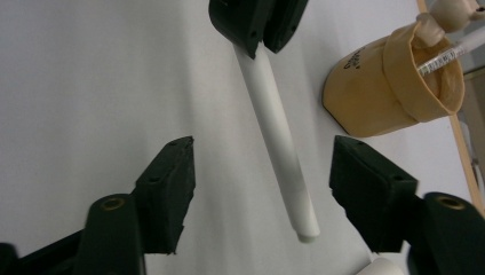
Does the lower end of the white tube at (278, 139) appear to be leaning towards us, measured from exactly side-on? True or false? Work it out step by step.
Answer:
Ends: lower (308, 241); upper (248, 40)
Axis, upper to lower (right, down, forward): (0.31, 0.93, 0.19)
Result: False
